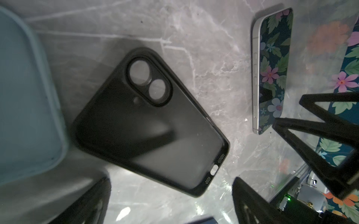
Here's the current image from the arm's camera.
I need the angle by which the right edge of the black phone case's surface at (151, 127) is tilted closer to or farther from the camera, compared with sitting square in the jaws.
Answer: farther from the camera by 30°
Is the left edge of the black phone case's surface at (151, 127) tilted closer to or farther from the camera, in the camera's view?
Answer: closer to the camera
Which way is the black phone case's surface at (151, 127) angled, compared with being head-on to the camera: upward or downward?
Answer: downward
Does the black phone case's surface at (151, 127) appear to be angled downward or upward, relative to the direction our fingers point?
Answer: upward
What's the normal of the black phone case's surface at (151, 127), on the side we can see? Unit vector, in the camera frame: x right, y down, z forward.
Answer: (0.55, 0.23, -0.80)
